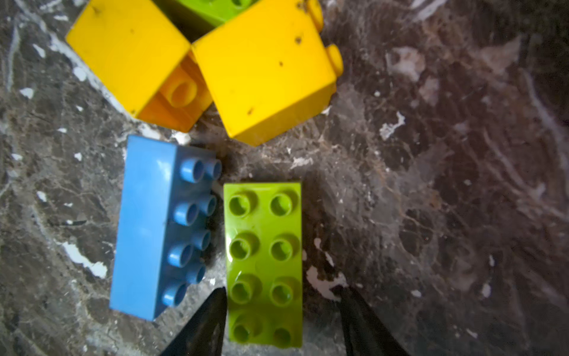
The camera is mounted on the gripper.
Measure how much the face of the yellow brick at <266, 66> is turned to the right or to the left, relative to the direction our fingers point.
Left by 8 deg.
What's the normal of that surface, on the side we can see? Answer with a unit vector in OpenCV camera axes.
(-0.11, 0.05, -0.99)
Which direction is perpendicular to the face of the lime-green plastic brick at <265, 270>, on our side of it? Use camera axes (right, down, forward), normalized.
(-0.10, 0.02, -0.99)
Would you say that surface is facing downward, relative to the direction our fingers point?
No.
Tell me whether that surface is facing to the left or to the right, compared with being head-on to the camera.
Left.
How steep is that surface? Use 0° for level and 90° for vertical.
2 deg.
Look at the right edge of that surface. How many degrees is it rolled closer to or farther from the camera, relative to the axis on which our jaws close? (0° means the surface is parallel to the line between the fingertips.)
Closer by 7 deg.
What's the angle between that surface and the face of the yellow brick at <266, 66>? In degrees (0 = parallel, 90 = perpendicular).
2 deg.
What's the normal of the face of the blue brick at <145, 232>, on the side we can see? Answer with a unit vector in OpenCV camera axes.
(-0.11, 0.04, -0.99)
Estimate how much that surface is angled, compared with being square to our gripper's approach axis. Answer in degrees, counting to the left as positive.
8
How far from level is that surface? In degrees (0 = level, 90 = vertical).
0 deg.
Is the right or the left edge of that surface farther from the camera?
Left.
